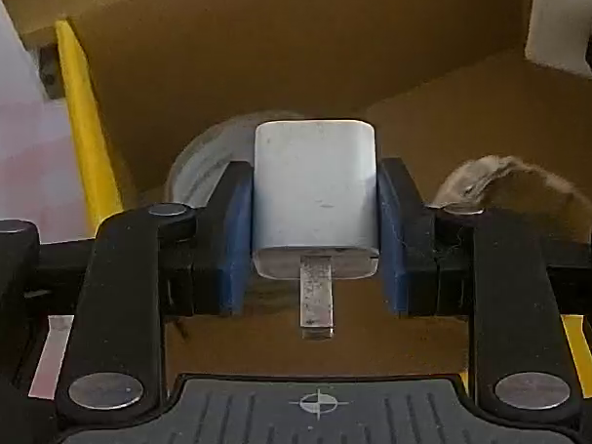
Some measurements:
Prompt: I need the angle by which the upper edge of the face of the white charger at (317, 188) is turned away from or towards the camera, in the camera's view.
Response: Away by 26°.

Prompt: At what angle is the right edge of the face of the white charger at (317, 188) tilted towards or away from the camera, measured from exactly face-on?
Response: Towards by 5°.

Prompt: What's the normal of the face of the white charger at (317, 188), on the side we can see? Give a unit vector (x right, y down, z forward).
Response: [-0.10, -0.39, -0.91]

